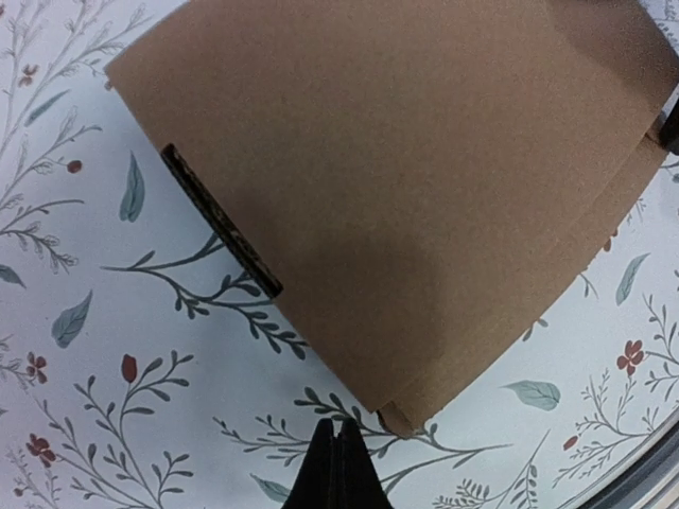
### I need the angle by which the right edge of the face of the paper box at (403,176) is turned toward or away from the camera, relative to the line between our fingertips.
2 degrees away from the camera.

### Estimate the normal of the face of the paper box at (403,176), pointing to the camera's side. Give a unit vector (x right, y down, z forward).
(0.04, 0.00, -1.00)

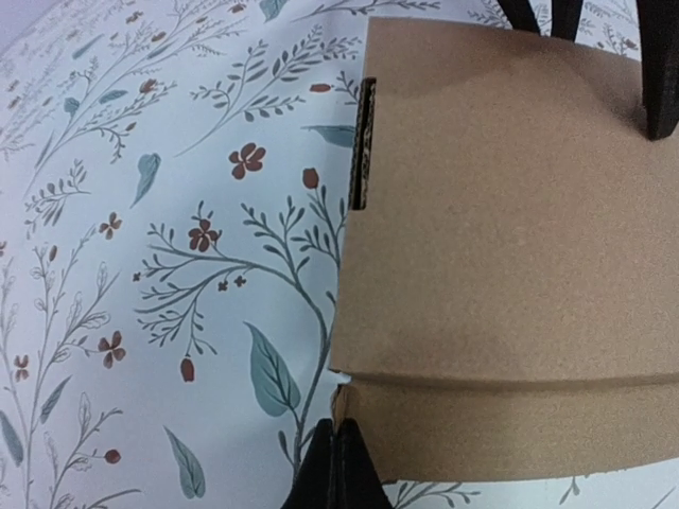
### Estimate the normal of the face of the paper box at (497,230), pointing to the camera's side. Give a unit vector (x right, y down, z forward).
(-0.11, -0.35, -0.93)

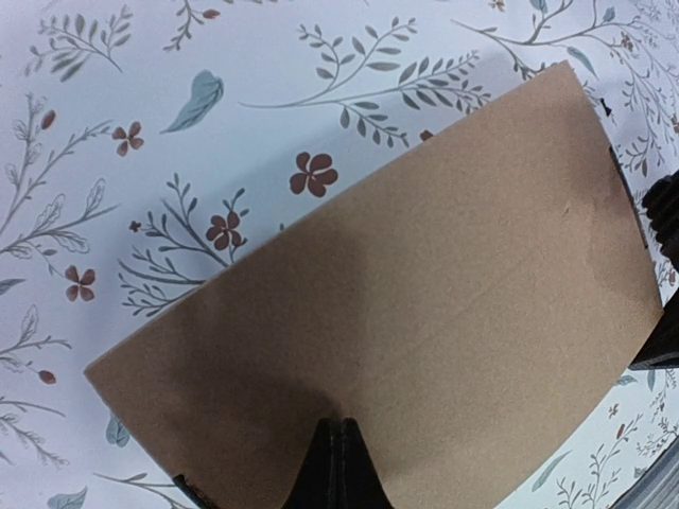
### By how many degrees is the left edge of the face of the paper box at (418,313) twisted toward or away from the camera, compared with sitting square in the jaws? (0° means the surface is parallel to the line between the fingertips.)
10 degrees toward the camera.

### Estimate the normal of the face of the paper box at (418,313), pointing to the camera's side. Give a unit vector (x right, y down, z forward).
(0.18, -0.02, -0.98)

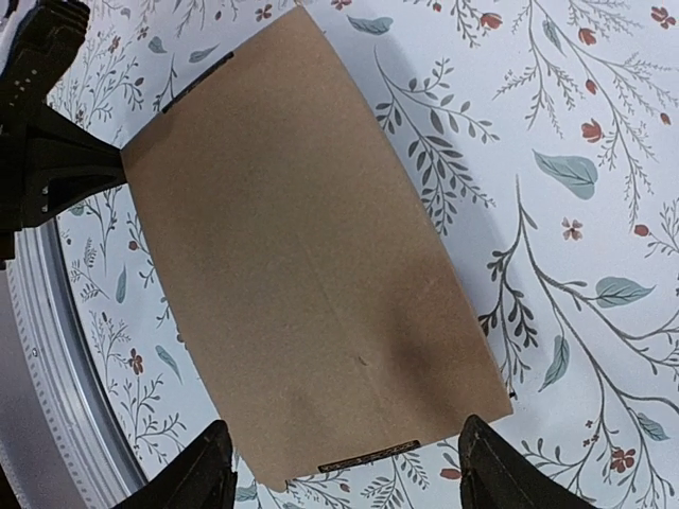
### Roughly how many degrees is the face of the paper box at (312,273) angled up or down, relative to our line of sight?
5 degrees down.

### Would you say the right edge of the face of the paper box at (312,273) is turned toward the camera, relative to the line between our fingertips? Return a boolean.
True

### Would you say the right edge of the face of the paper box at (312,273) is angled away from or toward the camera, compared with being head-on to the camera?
Toward the camera.

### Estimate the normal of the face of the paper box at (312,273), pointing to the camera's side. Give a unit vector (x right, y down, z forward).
(-0.31, 0.04, -0.95)

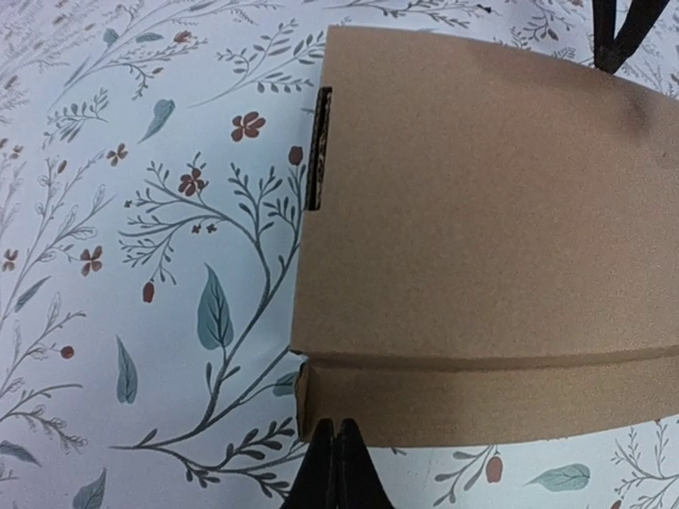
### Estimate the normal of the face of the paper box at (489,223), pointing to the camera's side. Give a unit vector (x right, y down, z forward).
(-0.01, -0.31, -0.95)

